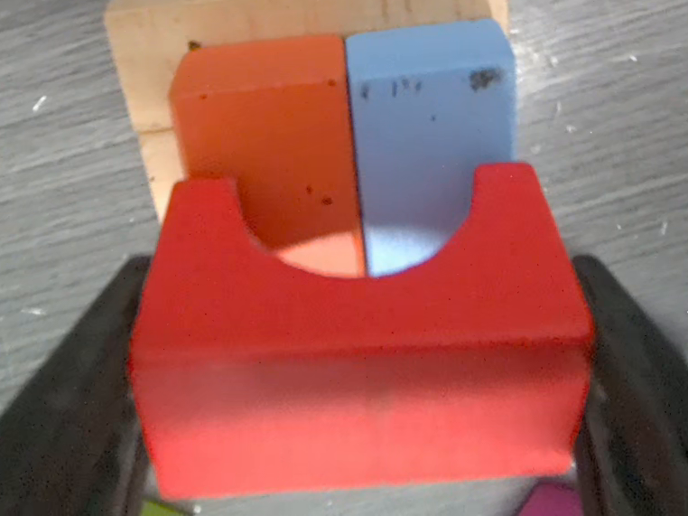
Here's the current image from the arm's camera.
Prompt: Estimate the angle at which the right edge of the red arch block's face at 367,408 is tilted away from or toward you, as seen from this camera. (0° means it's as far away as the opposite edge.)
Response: 5 degrees away from me.

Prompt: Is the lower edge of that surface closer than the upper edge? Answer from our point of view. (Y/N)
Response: N

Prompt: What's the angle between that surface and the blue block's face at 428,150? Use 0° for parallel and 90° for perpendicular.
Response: 4 degrees.

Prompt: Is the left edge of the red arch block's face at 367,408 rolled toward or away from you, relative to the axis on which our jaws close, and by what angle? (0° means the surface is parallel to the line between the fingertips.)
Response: 1 degree toward me.

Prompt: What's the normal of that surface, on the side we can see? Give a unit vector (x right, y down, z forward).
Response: x=0.02, y=0.73, z=-0.68

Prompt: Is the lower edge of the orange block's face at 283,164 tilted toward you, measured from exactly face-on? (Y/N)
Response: N

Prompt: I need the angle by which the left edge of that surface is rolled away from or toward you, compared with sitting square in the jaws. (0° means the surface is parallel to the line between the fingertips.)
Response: 4 degrees toward me.

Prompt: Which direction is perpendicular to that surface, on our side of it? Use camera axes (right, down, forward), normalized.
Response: x=0.07, y=0.69, z=-0.72

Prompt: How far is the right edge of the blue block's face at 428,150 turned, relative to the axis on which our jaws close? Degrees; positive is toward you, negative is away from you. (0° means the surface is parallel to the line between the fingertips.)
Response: -3

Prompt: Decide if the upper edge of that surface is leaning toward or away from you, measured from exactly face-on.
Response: Toward me.

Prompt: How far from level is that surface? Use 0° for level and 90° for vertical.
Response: 3 degrees.

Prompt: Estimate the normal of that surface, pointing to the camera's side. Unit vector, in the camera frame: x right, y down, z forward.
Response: x=0.04, y=0.68, z=-0.73

